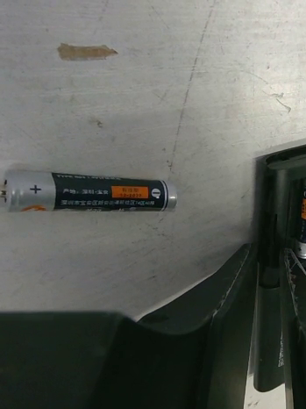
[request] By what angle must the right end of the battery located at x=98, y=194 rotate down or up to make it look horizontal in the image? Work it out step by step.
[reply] Ends: right x=176, y=197; left x=2, y=189
Result: turn it up by 3°
